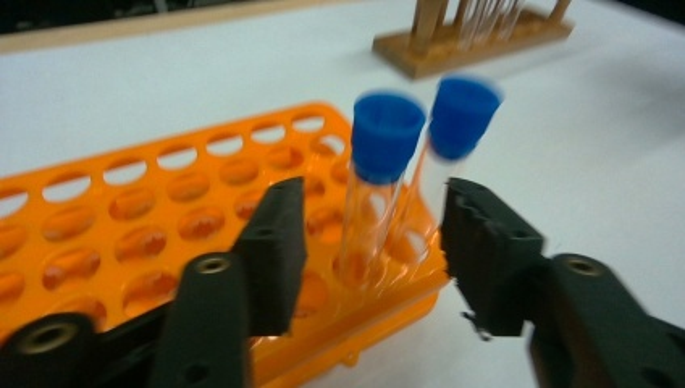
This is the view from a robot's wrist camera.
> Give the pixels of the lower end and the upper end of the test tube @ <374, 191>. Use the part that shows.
<352, 288> and <396, 94>
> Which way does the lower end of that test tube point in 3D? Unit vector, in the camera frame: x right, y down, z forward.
[-0.08, 0.65, 0.75]
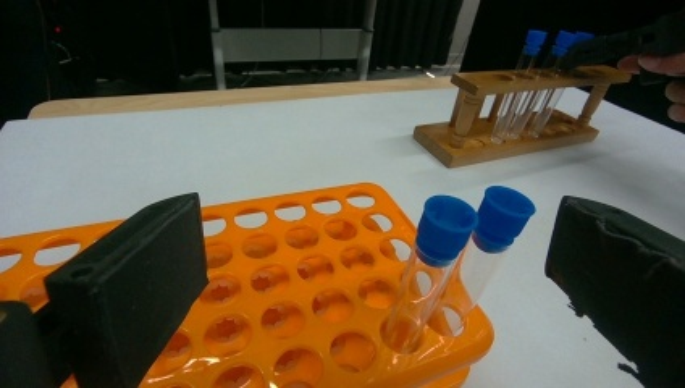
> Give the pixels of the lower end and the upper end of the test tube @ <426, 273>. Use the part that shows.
<394, 350> and <457, 199>
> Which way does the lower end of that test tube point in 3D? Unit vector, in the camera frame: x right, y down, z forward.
[-0.11, 0.77, 0.63]
